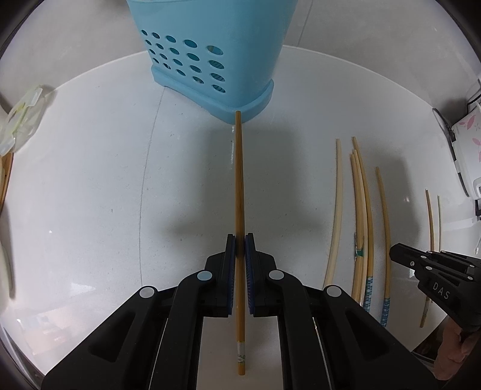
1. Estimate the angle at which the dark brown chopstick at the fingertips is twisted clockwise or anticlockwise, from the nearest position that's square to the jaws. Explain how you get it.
Ends: upper 238,110; lower 241,375
Axis, lower to upper (right, down, forward): (-0.01, -0.98, 0.22)
Fingers: (-0.02, -0.25, 0.97)
Result: Anticlockwise by 1 degree
